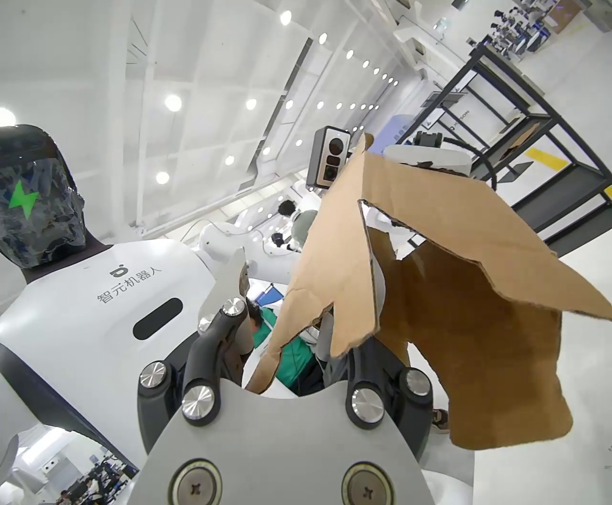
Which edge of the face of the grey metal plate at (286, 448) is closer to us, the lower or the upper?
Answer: Lower
